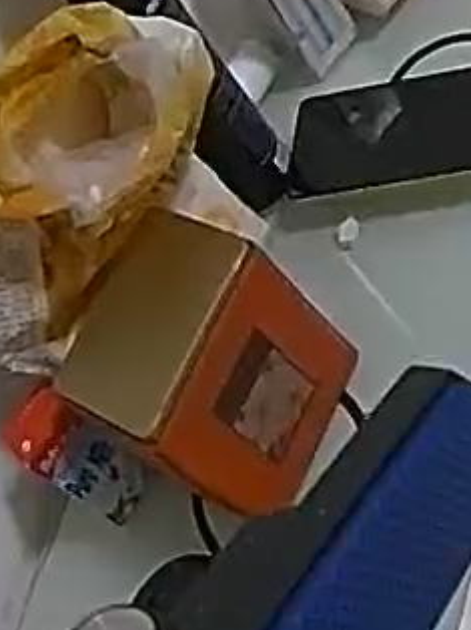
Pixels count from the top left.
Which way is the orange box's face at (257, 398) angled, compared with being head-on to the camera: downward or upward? down
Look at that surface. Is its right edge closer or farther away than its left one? farther away
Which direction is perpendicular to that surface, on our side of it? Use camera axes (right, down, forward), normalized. [0.70, 0.25, -0.66]
